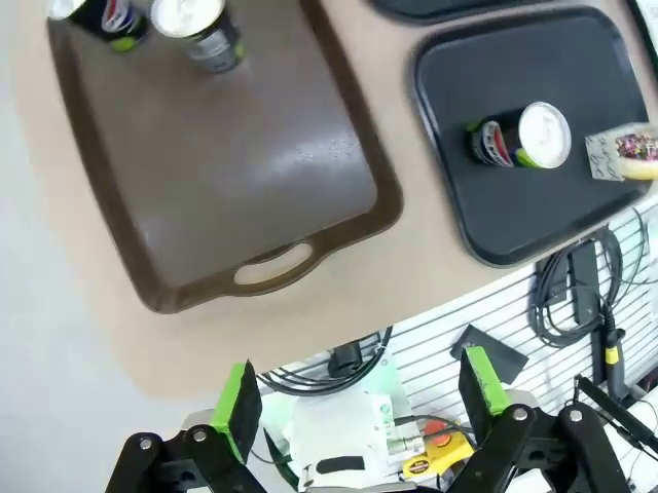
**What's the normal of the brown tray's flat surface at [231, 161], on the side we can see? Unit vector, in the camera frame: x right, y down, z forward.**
(0.06, 0.22, -0.97)

